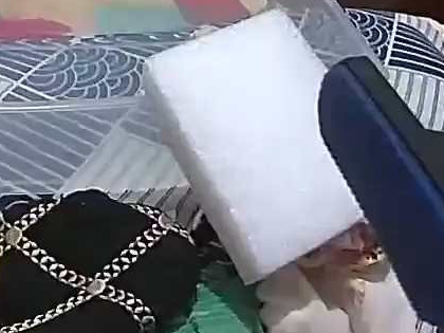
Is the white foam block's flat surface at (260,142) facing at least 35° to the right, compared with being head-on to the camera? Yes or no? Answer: no
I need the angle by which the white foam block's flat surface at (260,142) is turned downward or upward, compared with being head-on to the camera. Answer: up by 23°
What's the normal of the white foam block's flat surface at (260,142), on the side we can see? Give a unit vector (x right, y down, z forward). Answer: (0.19, -0.35, -0.92)
